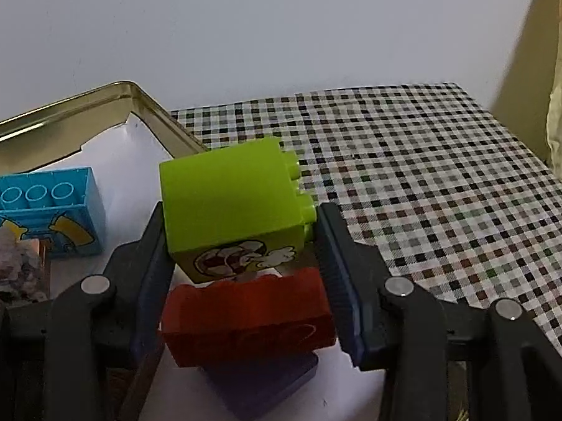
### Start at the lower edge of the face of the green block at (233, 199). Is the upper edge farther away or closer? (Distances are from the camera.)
Farther away

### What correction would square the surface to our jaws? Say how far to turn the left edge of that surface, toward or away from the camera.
Turn it toward the camera by 4 degrees

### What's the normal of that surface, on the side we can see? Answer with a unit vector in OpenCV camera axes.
(0.01, -0.36, -0.93)

